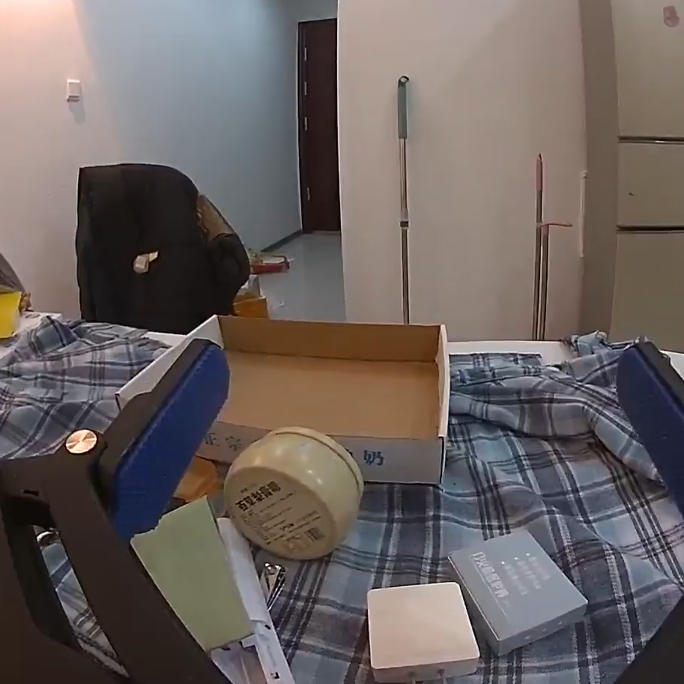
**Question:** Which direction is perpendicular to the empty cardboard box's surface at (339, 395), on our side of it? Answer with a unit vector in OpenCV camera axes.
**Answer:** x=-0.06, y=-0.89, z=-0.45

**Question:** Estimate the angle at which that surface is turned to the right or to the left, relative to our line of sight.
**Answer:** 8° left

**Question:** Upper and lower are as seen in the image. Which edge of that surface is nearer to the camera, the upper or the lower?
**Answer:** Lower

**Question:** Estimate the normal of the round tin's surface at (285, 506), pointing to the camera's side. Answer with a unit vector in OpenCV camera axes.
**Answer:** x=-0.29, y=0.25, z=-0.92

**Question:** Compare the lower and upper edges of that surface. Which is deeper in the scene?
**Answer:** Lower

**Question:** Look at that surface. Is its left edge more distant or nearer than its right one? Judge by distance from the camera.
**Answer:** More distant

